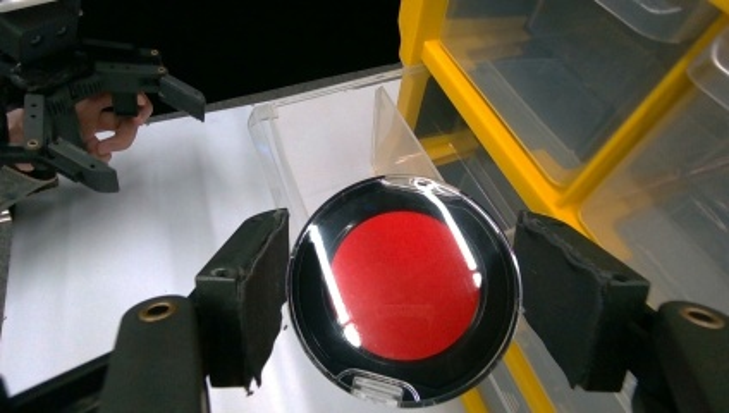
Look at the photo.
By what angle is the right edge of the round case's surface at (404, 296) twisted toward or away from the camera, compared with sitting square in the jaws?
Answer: toward by 6°
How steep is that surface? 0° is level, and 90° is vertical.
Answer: 17°
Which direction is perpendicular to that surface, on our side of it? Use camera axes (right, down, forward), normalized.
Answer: (-0.09, -0.32, -0.94)
